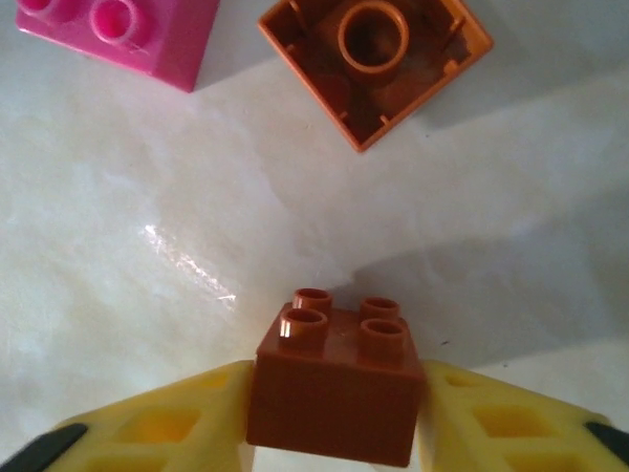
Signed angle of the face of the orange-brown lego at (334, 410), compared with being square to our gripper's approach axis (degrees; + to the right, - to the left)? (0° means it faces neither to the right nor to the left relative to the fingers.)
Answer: -5
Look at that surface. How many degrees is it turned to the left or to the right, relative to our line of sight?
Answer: to the left by 5°
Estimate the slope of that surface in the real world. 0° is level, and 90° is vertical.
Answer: 2°
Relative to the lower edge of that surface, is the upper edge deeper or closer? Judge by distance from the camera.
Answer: closer
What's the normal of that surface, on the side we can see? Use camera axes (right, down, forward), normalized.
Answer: x=-0.12, y=0.11, z=-0.99
